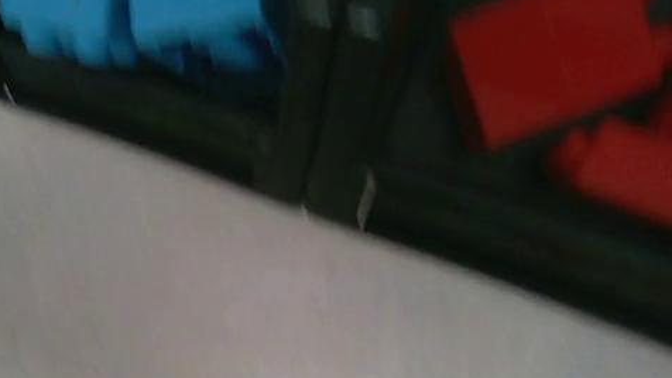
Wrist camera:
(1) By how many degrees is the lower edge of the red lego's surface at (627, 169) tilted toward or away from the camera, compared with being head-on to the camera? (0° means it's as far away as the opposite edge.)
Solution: Toward by 6°.
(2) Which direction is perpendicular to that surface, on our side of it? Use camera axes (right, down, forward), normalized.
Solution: x=-0.10, y=-0.09, z=-0.99
